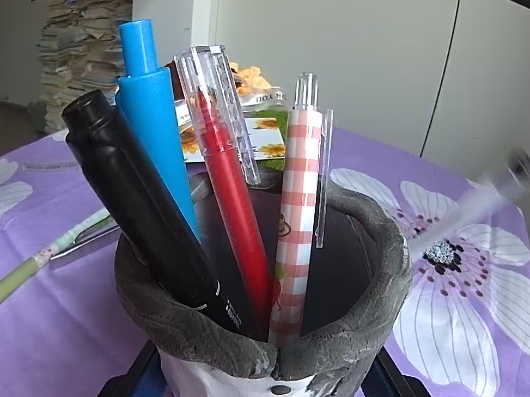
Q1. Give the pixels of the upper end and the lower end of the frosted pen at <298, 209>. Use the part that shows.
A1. <310, 73> and <282, 346>

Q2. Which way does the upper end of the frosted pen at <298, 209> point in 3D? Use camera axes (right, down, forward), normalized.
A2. x=0.09, y=-1.00, z=0.01

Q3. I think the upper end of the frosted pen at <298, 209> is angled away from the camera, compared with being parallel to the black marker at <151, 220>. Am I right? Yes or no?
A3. yes

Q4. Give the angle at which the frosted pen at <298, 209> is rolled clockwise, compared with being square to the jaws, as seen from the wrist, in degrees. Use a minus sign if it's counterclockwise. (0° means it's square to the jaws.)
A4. 5

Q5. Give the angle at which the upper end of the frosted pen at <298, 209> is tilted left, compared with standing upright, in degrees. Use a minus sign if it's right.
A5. 5

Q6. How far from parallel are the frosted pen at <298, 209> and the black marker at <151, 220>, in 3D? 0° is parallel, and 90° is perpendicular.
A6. 39°

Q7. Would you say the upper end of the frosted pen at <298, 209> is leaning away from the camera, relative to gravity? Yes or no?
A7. yes

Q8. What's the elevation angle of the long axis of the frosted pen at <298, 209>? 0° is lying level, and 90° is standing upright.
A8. 59°

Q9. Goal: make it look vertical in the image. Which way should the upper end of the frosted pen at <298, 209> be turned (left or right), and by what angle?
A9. turn it 6° left

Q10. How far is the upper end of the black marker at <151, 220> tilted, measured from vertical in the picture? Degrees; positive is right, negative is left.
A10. -34

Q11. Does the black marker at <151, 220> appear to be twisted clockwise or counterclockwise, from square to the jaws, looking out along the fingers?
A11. counterclockwise

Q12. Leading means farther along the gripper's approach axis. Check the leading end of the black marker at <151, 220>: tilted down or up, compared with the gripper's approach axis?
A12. down

